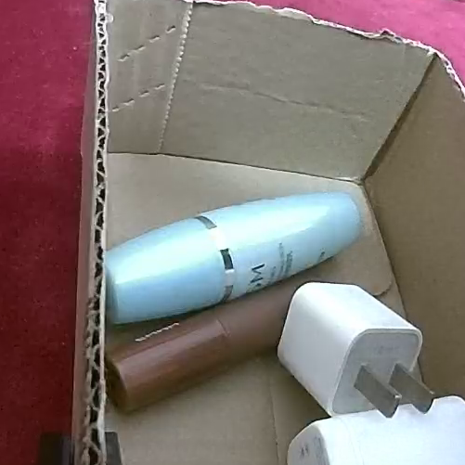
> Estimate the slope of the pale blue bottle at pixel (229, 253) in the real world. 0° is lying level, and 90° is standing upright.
1 degree
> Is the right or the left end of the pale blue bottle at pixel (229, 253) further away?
Right
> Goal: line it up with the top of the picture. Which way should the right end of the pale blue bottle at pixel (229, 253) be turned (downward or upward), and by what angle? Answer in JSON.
{"turn": "down", "degrees": 20}
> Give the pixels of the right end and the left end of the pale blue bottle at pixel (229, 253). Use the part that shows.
(357, 205) and (101, 301)
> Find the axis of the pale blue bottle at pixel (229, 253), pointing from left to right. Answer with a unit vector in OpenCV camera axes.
x=0.82, y=-0.29, z=0.50
